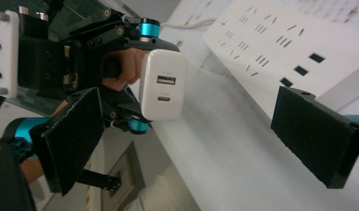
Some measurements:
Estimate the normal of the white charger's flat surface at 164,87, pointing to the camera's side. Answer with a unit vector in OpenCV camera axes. x=0.20, y=0.21, z=-0.96
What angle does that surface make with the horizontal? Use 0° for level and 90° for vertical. 74 degrees
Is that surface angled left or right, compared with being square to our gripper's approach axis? Right
